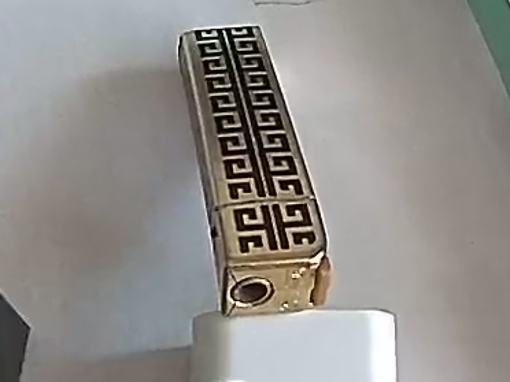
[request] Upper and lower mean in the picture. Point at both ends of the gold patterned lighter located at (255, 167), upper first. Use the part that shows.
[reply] (221, 22) and (285, 313)
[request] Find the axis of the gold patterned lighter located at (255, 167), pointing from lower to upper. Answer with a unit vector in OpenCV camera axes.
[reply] [-0.15, -0.70, 0.70]
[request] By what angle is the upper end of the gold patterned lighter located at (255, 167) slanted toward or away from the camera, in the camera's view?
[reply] 48° away
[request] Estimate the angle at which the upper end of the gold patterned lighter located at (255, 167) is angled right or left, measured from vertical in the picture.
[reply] 12° left
